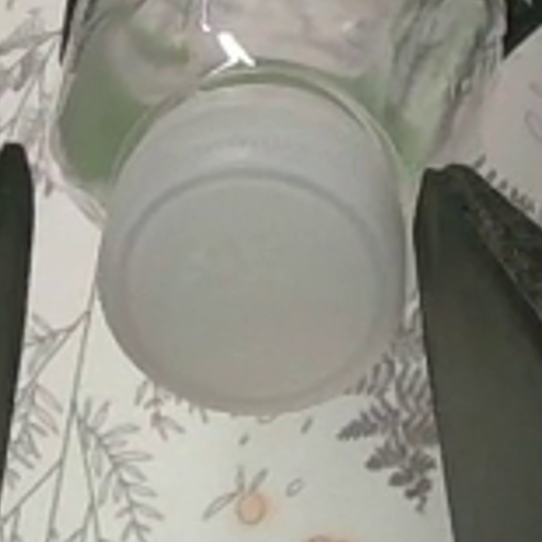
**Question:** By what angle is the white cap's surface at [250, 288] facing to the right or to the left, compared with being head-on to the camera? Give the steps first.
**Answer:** Normal (right, down, forward): x=-0.01, y=0.44, z=-0.90
Result: To the left by 2 deg.

